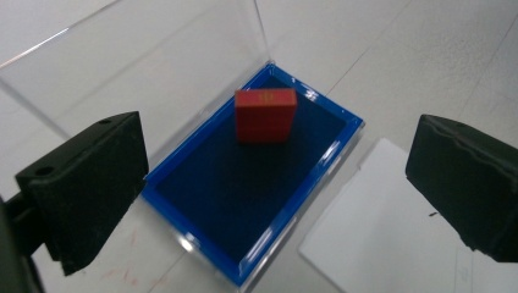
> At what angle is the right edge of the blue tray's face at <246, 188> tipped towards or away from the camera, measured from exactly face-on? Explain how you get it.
Normal (right, down, forward): [0.04, -0.47, -0.88]
Result: 0°
